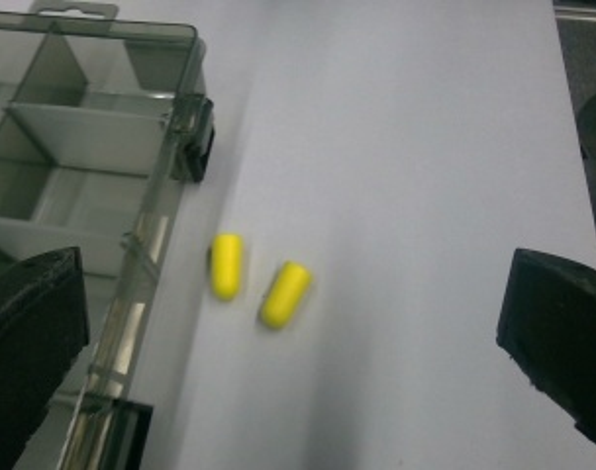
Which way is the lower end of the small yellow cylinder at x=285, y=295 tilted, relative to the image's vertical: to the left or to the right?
left
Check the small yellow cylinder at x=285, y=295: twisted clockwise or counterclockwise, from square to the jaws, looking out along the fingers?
CW
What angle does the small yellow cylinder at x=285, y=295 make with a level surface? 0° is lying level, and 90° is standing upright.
9°
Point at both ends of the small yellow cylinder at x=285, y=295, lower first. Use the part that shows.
x=269, y=325 and x=301, y=265
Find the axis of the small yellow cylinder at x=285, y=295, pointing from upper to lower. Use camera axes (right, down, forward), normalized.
(-0.46, 0.86, -0.24)
